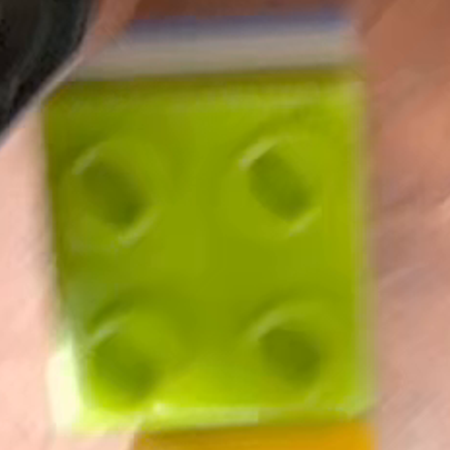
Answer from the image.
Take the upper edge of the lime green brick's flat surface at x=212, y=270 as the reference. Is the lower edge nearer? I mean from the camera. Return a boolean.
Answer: False
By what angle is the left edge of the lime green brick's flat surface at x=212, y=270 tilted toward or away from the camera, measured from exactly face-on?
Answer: 6° away from the camera.
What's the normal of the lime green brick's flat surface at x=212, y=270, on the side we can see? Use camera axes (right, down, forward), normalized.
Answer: (-0.09, 0.25, -0.96)
